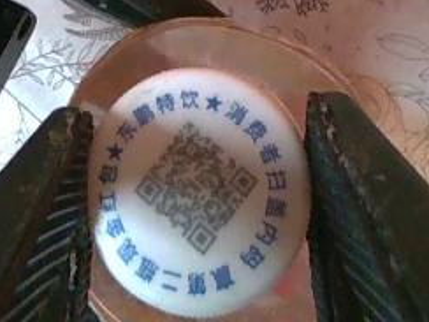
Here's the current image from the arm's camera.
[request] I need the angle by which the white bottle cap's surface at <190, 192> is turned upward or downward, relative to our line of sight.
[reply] down by 10°
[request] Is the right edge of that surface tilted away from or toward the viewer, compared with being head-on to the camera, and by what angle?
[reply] toward by 4°
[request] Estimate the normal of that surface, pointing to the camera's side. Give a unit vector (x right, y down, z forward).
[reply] (-0.04, 0.14, -0.99)
